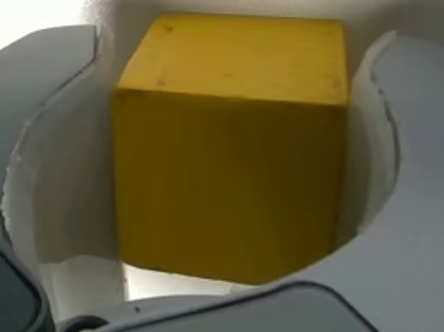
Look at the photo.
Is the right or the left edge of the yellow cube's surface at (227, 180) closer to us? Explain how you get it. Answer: Normal (right, down, forward): [-0.14, 0.46, -0.88]
Result: the right edge
